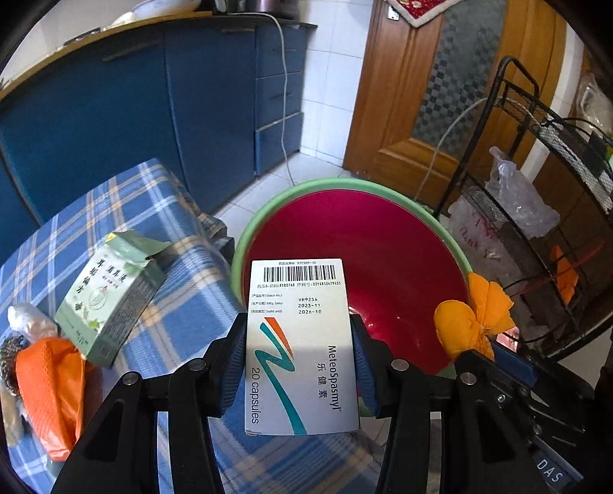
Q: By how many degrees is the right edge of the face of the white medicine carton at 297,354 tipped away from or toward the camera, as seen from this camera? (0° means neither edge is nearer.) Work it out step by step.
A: Normal (right, down, forward): (0.04, -0.57, -0.82)
Result: 0 deg
